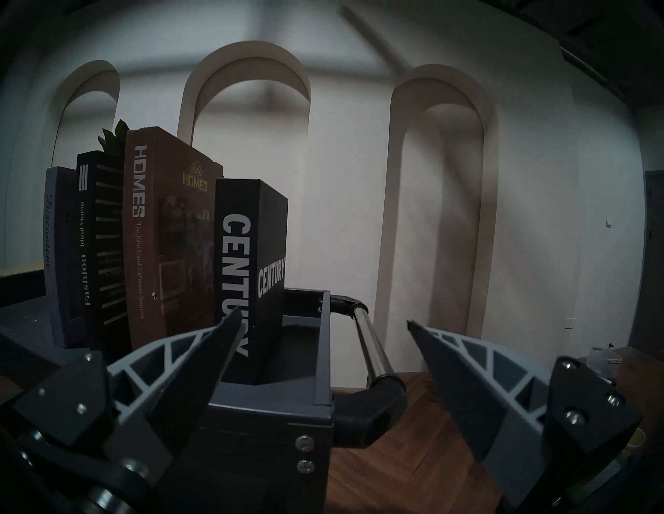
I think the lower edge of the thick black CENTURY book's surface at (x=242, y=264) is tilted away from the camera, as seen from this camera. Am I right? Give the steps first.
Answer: Normal (right, down, forward): (-0.01, 0.11, -0.99)
Result: yep
